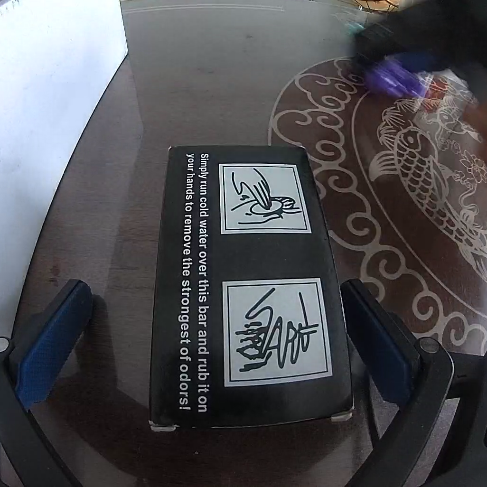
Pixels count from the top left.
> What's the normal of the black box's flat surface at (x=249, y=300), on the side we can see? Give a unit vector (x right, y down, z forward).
(0.07, -0.46, -0.89)
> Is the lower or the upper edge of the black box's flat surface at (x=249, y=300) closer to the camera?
lower
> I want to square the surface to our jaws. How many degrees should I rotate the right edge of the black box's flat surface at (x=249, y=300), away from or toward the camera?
turn it 2 degrees away from the camera
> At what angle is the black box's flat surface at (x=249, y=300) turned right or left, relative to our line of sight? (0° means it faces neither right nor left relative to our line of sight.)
6 degrees right
